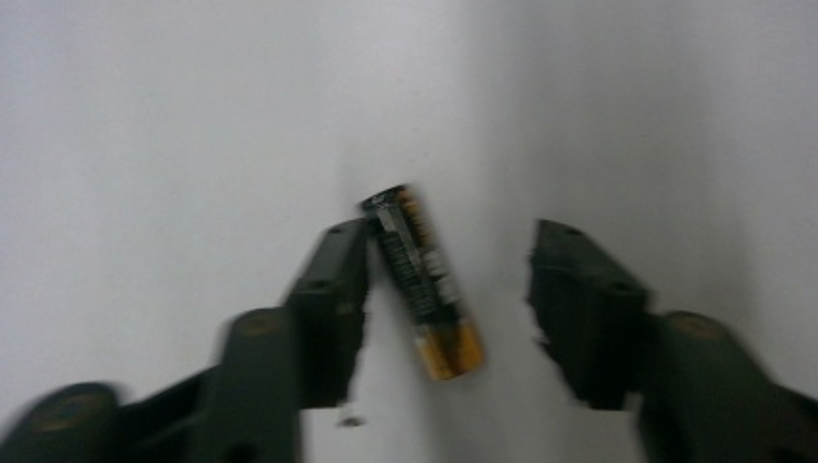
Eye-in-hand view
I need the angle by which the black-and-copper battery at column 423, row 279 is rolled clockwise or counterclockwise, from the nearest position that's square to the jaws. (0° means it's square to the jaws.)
24° counterclockwise
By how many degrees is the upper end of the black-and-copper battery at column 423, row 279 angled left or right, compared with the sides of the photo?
23° left
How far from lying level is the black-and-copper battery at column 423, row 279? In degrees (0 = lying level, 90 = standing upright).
3°
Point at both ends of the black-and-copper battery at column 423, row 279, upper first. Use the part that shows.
column 386, row 190 and column 462, row 373
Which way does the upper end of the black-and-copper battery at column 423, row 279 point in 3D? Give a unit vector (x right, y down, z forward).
x=-0.38, y=-0.92, z=0.03
